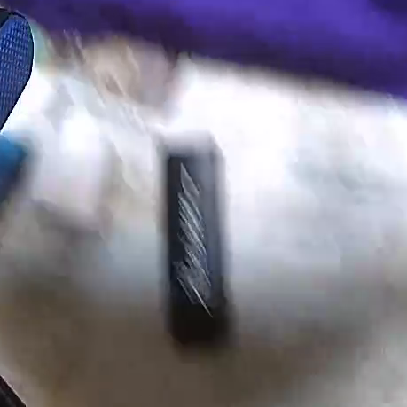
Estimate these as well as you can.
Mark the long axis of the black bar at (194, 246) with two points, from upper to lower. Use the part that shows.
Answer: (187, 144) and (204, 347)
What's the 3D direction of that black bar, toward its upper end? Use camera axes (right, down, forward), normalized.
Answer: [-0.05, -1.00, 0.01]
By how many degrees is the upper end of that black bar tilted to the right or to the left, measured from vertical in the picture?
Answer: 5° to the left
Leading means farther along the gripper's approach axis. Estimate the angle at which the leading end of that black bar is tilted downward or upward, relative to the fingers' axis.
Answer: 39° upward
